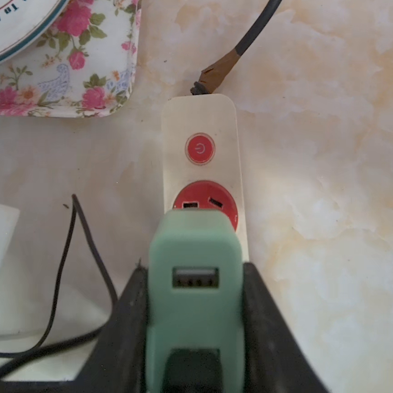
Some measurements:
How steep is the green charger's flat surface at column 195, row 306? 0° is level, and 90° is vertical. 7 deg
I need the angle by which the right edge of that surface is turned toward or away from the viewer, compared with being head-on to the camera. Toward the viewer by 1 deg
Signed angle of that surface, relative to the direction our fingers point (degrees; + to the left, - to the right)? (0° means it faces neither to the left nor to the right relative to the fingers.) 0
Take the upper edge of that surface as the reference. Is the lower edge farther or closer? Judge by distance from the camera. Farther
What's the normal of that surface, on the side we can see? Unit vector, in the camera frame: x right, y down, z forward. x=0.00, y=0.13, z=-0.99
